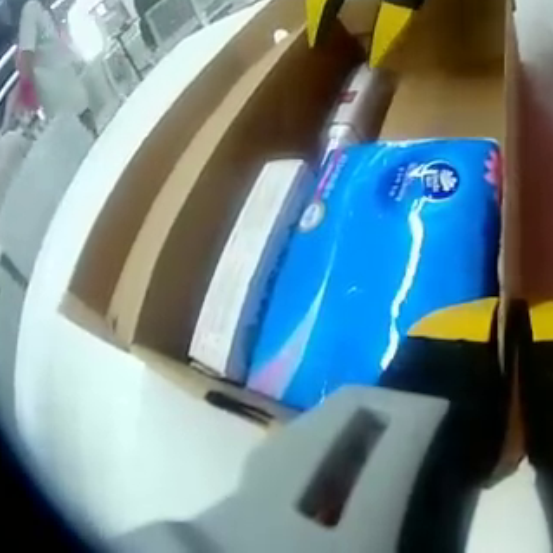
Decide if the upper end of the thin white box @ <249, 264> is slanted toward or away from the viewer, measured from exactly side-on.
Away from the viewer.
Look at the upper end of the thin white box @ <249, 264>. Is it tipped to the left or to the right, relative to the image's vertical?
To the right.
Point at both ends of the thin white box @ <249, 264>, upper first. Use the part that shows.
<295, 157> and <217, 375>
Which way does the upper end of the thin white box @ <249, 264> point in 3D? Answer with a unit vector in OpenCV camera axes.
(0.35, -0.90, 0.26)
